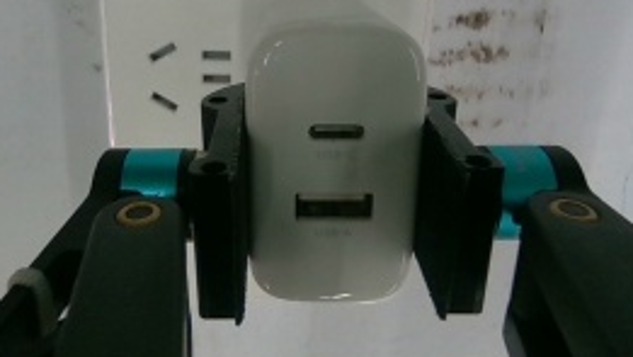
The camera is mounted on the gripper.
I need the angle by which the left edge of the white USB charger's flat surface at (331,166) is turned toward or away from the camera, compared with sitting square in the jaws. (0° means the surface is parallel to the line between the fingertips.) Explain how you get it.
Normal (right, down, forward): (0.08, 0.39, -0.92)
Line between the fingertips: (1.00, 0.00, 0.10)
Result: 0 degrees
